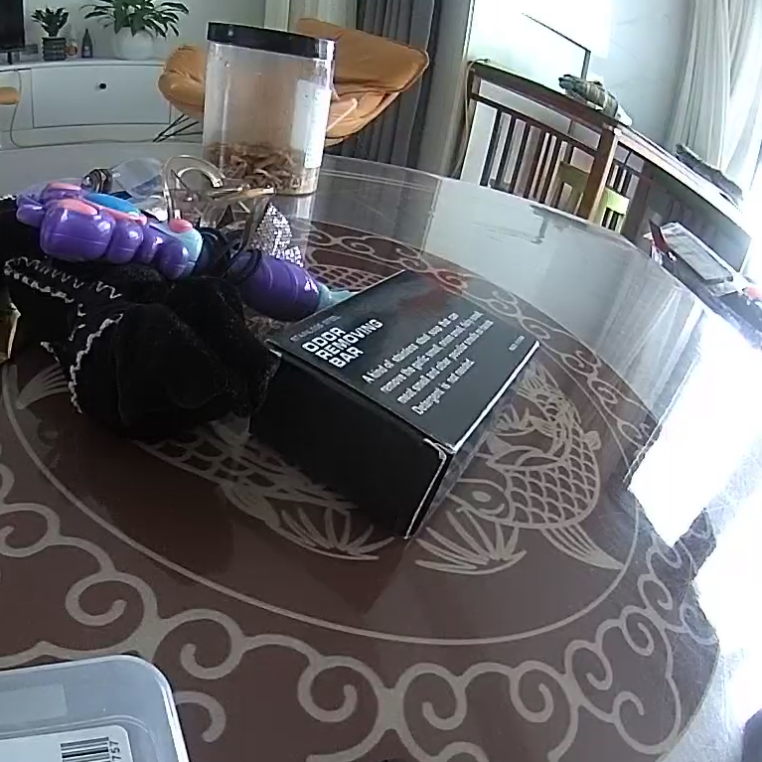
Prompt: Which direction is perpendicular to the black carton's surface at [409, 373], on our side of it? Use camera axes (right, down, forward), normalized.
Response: (0.31, -0.80, -0.51)

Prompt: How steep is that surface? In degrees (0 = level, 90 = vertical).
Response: 1°.

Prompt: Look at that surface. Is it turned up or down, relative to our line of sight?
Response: Up.

